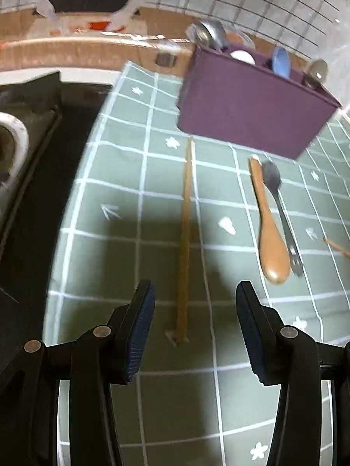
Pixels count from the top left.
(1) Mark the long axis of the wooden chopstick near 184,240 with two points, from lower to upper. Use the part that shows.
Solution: 180,343 and 190,136
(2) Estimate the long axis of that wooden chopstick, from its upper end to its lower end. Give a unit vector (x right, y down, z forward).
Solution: [-0.06, 0.84, -0.54]
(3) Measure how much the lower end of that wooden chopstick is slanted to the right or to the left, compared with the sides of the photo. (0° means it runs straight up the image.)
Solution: 3 degrees to the left
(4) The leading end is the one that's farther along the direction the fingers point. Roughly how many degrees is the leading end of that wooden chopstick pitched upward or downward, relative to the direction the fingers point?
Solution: 40 degrees upward
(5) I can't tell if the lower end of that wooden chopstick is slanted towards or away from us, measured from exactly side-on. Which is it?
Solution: towards us
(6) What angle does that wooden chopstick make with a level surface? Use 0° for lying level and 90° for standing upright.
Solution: 0 degrees
